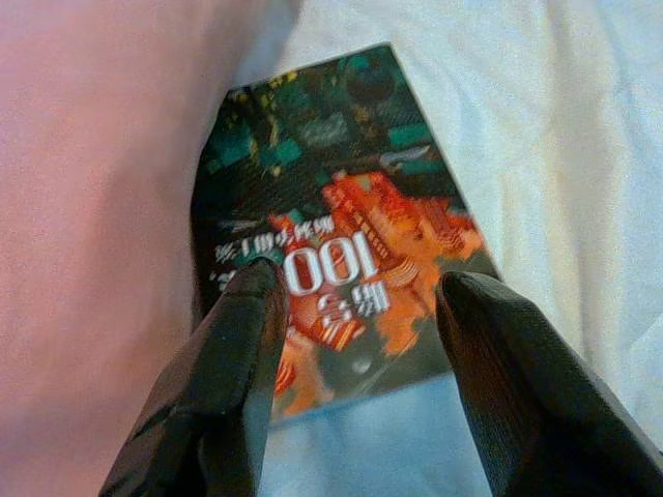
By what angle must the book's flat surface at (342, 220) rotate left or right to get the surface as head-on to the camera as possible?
Turn it right by 5 deg
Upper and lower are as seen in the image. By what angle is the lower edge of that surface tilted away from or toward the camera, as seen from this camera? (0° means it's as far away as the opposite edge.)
Toward by 28 deg
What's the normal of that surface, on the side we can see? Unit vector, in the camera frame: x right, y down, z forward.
(-0.10, -0.41, -0.91)
